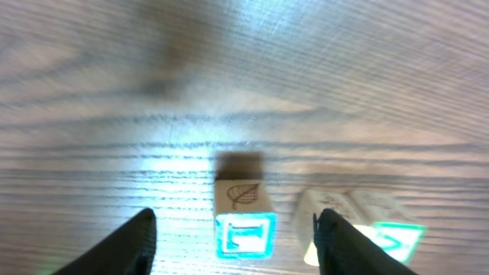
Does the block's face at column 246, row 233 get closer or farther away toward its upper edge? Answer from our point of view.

closer

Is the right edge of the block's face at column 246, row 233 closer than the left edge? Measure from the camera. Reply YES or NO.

NO

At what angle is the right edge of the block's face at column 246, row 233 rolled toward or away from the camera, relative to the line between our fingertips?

5° away

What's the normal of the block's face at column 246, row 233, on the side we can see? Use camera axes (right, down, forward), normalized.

(0.12, 0.39, -0.91)

